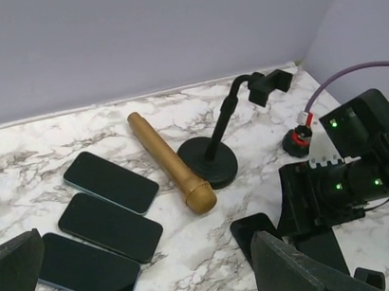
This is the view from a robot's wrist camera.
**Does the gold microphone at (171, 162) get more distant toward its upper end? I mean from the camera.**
yes

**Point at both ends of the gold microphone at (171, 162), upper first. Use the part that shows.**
(129, 115) and (211, 208)

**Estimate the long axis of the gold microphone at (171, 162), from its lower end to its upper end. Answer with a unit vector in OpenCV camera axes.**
(-0.58, -0.60, 0.54)

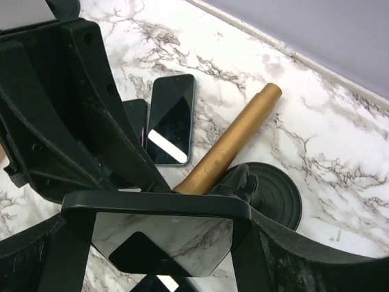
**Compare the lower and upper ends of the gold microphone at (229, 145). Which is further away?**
the upper end

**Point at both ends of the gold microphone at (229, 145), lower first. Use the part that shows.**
(185, 200) and (276, 85)

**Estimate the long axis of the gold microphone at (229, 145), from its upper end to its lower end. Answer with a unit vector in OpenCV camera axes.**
(-0.61, 0.77, -0.17)

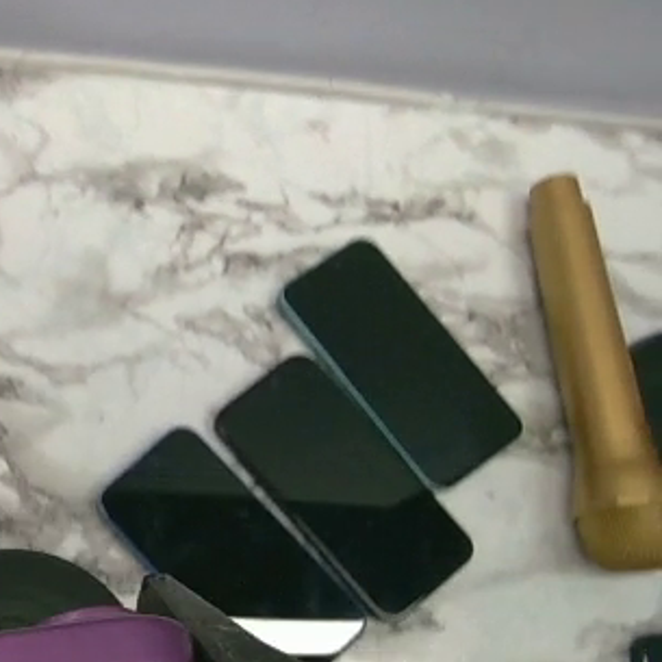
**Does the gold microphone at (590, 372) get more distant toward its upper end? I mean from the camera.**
yes

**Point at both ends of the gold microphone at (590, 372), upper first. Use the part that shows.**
(556, 175) and (623, 569)

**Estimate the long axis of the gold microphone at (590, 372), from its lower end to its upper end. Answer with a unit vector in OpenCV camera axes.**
(-0.09, -0.88, 0.46)

